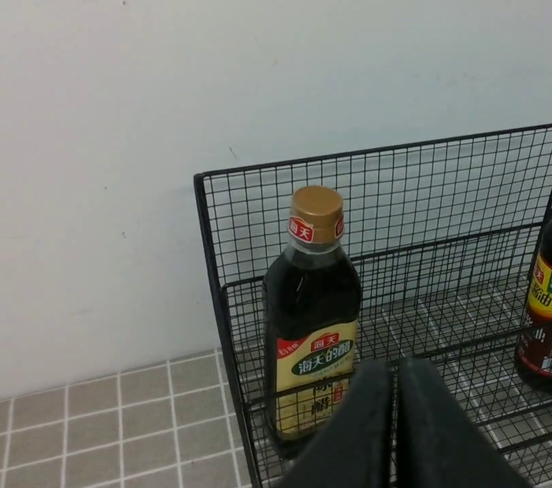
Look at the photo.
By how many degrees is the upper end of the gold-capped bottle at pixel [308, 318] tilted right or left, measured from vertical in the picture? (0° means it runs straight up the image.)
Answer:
5° right
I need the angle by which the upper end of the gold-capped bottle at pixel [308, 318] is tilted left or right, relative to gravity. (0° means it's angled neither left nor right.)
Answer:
4° right
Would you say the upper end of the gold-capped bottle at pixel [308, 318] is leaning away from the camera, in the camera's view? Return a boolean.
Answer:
False
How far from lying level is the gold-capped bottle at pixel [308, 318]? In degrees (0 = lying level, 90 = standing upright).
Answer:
86°
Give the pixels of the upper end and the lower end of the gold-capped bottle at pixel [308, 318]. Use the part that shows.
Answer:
[320, 186] and [295, 458]
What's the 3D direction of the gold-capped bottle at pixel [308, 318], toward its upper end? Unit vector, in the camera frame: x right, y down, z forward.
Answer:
[0.03, -0.81, -0.58]
